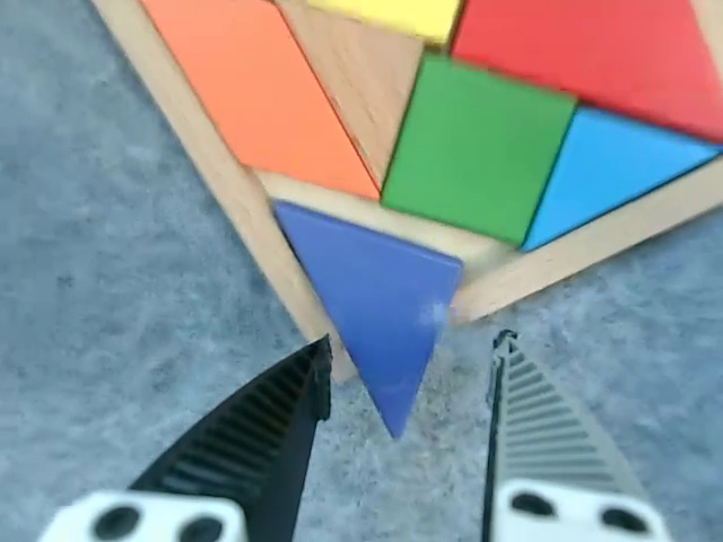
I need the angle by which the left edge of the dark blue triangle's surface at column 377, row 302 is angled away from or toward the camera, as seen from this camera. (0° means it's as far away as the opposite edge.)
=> 2° away from the camera
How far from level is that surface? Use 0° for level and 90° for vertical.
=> 2°
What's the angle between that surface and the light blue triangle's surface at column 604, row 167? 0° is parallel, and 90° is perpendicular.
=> 2°
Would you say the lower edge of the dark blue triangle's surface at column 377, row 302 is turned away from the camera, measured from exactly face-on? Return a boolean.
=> True
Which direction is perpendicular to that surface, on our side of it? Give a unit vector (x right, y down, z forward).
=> (-0.07, 0.30, -0.95)
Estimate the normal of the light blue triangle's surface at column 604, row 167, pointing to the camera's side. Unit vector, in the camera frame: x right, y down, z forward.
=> (-0.04, 0.30, -0.95)
